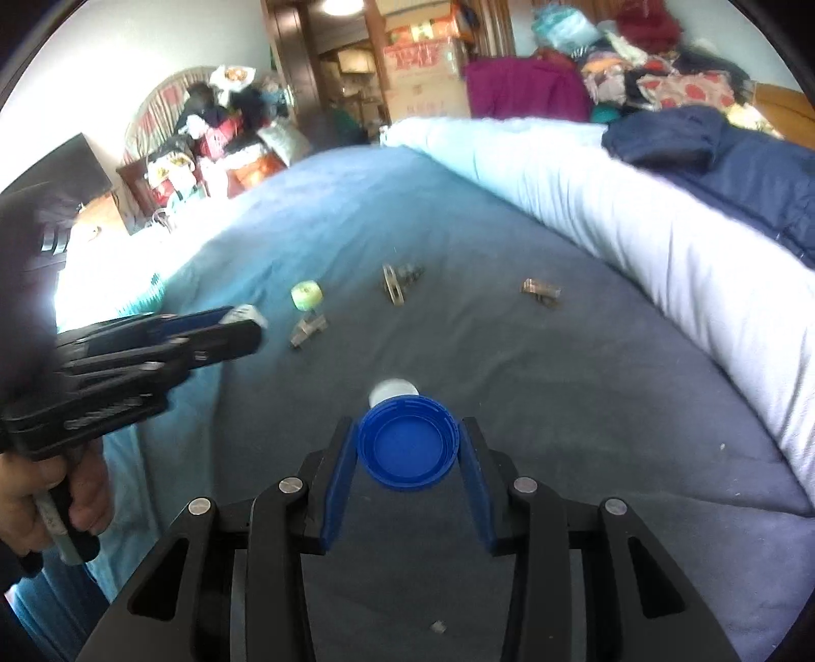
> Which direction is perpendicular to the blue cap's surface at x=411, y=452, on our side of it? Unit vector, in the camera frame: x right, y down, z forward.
[-0.24, -0.72, -0.65]
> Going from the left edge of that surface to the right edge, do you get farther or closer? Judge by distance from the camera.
Closer.
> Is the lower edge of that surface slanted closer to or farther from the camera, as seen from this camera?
Closer.
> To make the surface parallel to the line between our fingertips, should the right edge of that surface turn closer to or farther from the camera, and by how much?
Turn it 14° farther from the camera.
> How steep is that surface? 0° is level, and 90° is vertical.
6°.
